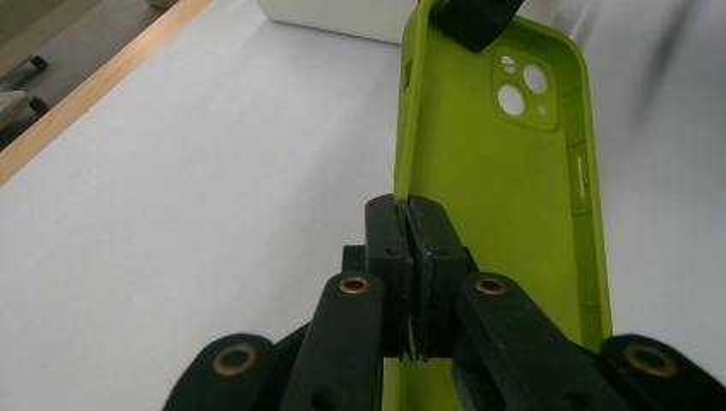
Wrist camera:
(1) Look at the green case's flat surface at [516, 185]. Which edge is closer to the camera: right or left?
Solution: Left.
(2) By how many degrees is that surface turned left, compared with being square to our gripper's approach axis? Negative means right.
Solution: -16
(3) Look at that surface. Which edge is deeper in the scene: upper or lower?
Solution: Upper.
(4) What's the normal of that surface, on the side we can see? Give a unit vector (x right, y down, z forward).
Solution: [0.24, -0.19, -0.95]
